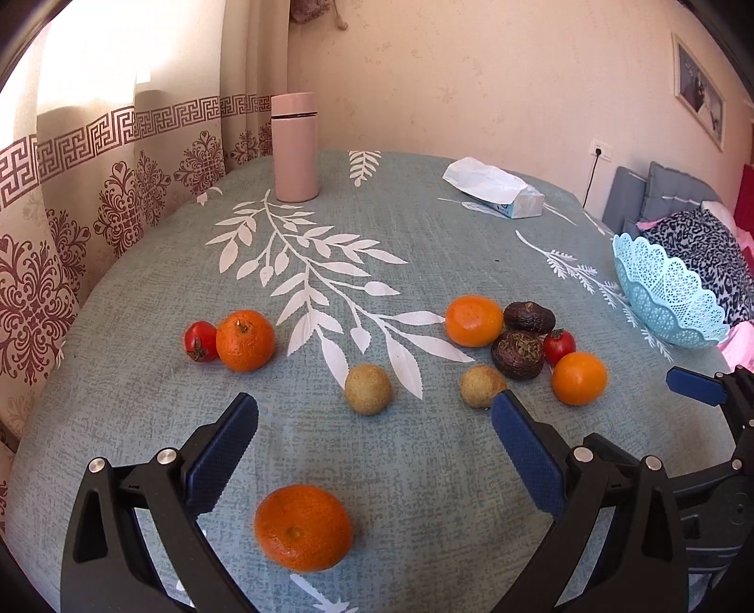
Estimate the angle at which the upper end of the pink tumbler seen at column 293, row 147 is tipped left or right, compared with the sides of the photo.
1° left
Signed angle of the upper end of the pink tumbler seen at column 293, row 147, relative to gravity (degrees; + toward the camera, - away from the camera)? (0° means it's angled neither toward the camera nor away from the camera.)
2
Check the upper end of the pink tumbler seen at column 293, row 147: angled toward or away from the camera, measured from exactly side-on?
Toward
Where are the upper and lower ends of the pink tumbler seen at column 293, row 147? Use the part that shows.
column 293, row 93 and column 296, row 202
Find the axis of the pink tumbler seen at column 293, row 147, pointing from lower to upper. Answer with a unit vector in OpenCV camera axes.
(0.08, -0.73, -0.68)
